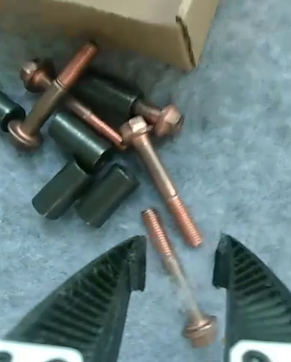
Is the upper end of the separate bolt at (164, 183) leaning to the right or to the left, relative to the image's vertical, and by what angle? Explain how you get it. Ends: upper (129, 120); lower (199, 245)
Result: 29° left.
